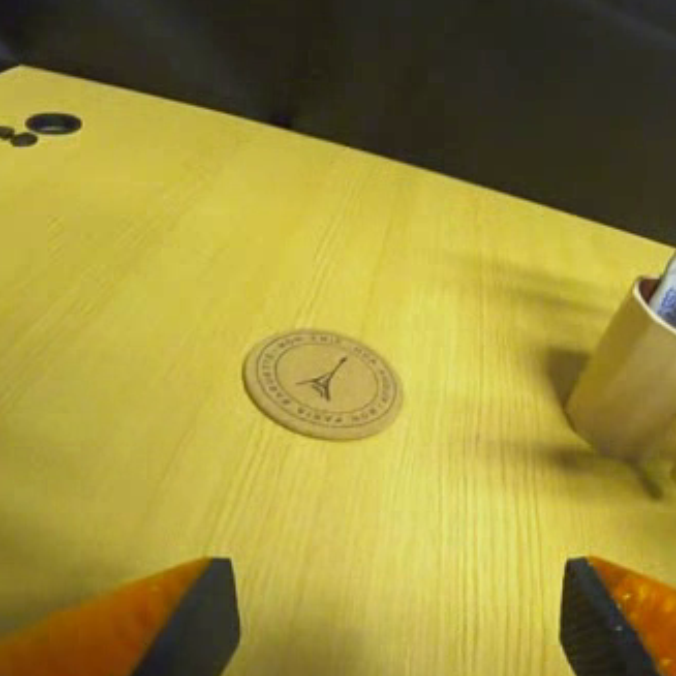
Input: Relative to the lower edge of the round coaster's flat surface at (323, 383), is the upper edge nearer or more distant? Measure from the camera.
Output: More distant
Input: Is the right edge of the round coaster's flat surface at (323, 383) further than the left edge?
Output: Yes
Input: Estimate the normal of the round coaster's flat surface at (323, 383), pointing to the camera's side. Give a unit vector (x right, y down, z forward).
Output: x=0.23, y=-0.72, z=-0.65
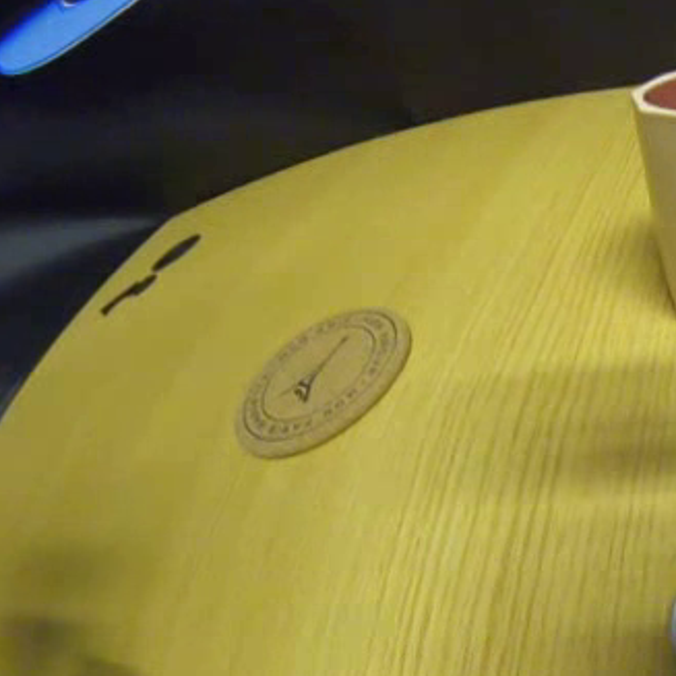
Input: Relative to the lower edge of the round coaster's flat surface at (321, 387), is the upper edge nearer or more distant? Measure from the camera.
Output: More distant
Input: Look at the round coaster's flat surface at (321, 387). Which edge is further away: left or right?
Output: The left edge
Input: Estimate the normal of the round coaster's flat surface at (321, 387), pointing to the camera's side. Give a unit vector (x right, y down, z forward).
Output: x=-0.50, y=-0.71, z=-0.50
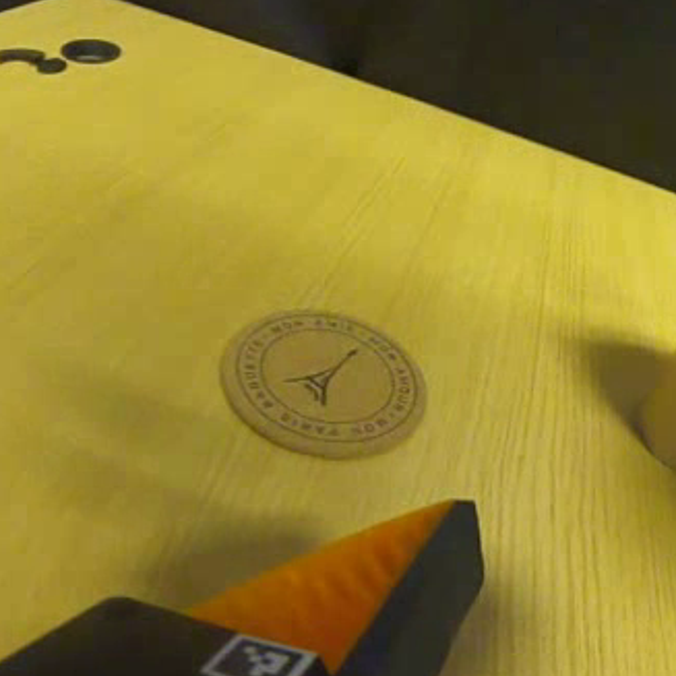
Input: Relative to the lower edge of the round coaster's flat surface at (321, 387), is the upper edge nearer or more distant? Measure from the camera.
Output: More distant
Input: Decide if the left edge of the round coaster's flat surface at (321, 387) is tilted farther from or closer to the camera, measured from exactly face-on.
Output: Closer to the camera
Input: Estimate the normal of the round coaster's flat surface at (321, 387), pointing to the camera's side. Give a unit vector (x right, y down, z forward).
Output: x=0.16, y=-0.68, z=-0.71
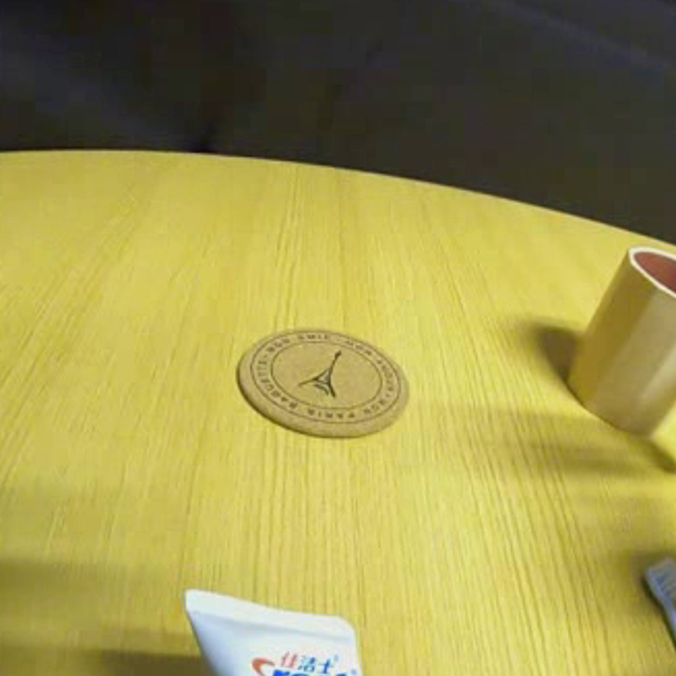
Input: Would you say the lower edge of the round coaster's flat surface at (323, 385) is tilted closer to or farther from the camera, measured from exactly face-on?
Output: Closer to the camera
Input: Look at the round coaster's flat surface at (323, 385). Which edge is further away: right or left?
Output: The right edge
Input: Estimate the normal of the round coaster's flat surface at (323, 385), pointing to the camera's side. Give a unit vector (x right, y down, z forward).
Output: x=0.20, y=-0.79, z=-0.57
